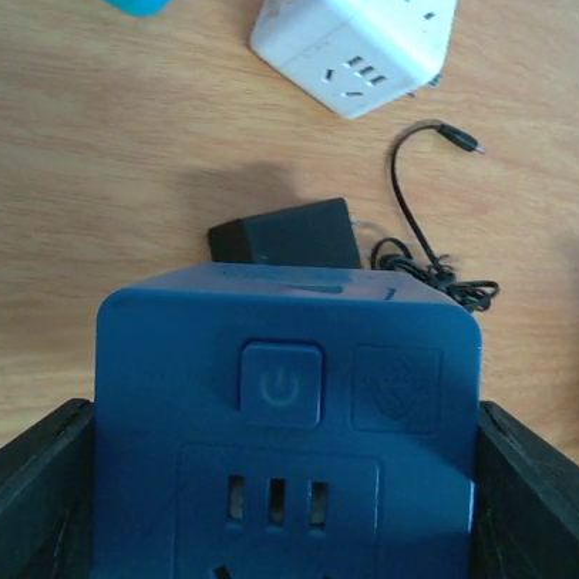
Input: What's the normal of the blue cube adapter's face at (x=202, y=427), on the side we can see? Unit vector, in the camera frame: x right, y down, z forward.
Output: x=-0.03, y=0.08, z=-1.00
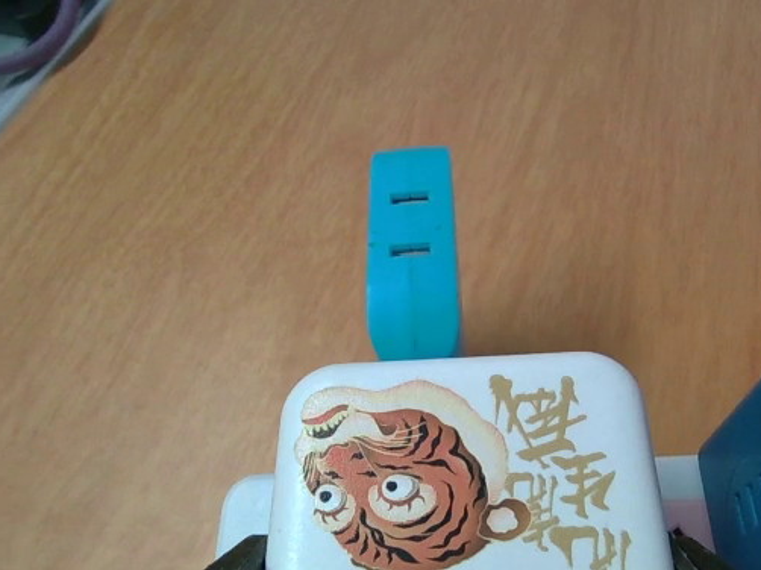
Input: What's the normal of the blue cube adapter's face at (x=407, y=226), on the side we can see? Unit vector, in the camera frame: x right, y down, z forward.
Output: x=-0.16, y=-0.60, z=-0.79
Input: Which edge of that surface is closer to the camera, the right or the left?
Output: Right.
